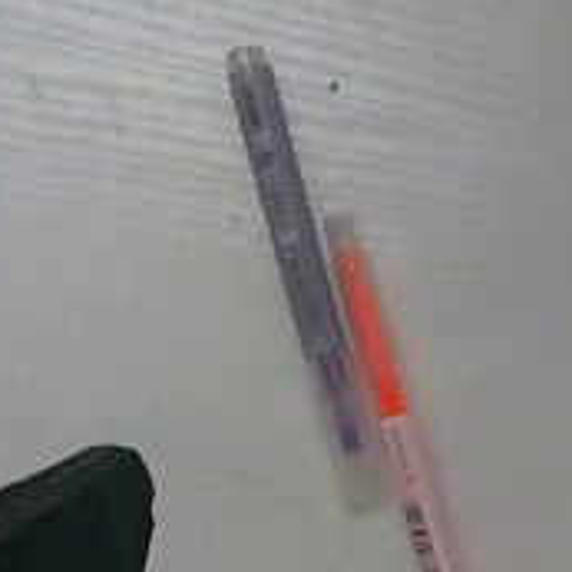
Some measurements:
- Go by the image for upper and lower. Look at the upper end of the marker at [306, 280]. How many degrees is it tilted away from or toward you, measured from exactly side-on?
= 3 degrees away from me
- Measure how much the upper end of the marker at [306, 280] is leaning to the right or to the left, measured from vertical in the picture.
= 15 degrees to the left
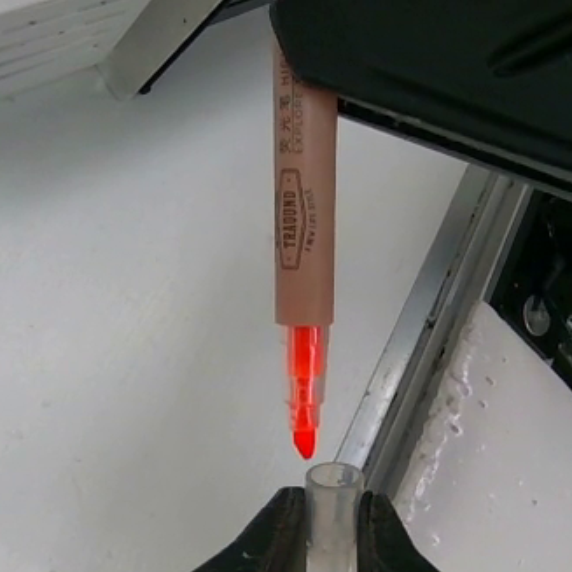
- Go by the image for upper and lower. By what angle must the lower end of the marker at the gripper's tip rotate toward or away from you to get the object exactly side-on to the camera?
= turn it 4 degrees toward me
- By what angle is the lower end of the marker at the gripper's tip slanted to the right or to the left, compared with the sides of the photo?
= 0 degrees
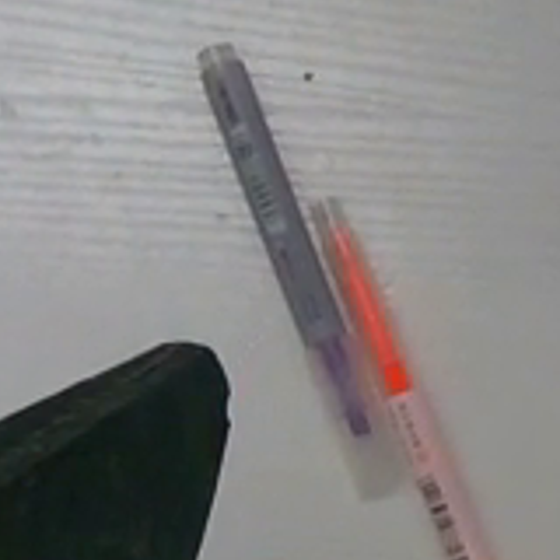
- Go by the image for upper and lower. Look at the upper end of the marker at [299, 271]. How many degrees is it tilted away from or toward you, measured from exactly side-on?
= 7 degrees away from me
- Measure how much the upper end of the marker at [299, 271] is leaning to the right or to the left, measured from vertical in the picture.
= 21 degrees to the left
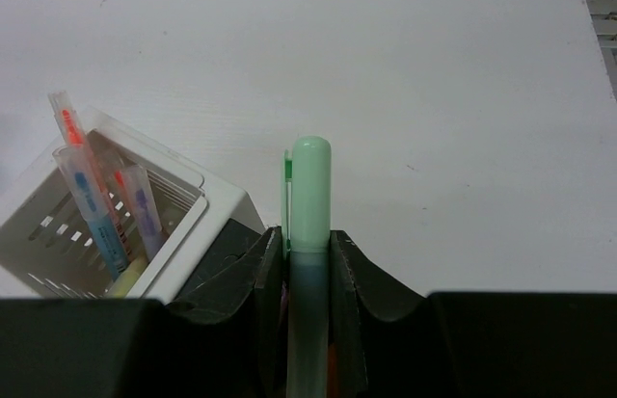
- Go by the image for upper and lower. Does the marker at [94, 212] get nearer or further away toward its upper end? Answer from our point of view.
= nearer
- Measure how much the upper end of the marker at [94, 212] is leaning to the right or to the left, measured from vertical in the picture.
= 24 degrees to the left
